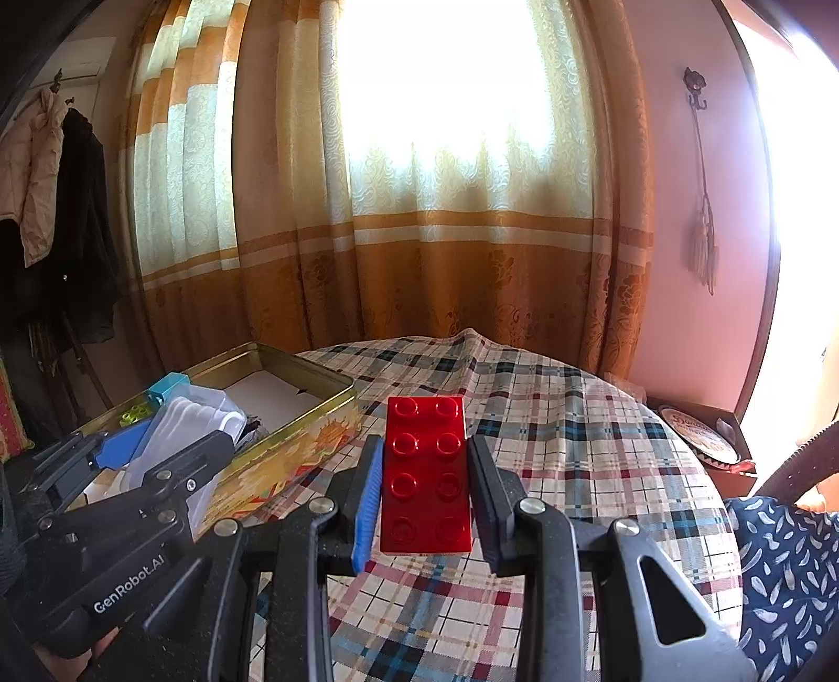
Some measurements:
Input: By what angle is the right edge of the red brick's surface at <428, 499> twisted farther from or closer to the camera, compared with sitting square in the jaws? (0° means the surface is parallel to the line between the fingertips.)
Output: closer to the camera by 3 degrees
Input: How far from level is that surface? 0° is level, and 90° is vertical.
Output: 36 degrees
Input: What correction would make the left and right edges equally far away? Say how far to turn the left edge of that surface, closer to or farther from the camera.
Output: turn it closer to the camera by 2 degrees
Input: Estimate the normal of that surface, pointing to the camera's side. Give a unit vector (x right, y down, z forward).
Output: (-0.05, -0.51, -0.86)
